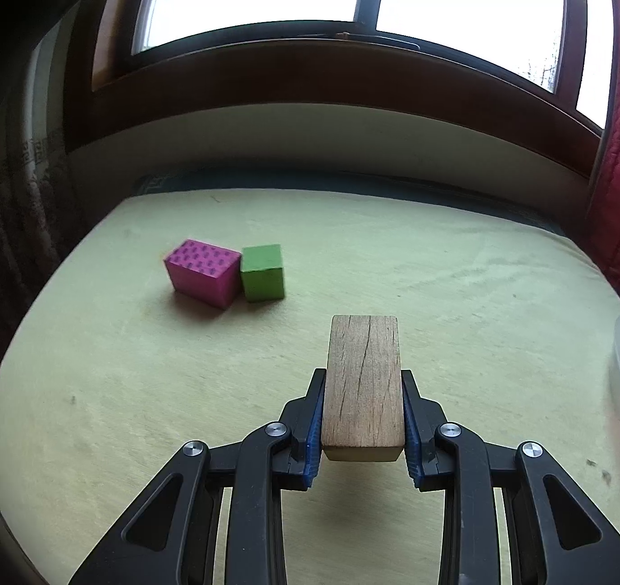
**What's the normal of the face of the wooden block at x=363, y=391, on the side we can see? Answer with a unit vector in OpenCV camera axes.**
[-0.10, -0.70, -0.71]

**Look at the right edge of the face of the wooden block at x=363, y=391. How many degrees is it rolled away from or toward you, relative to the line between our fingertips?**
1° away from me

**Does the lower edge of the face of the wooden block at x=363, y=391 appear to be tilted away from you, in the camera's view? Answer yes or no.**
No

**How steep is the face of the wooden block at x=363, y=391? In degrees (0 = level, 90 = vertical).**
6°

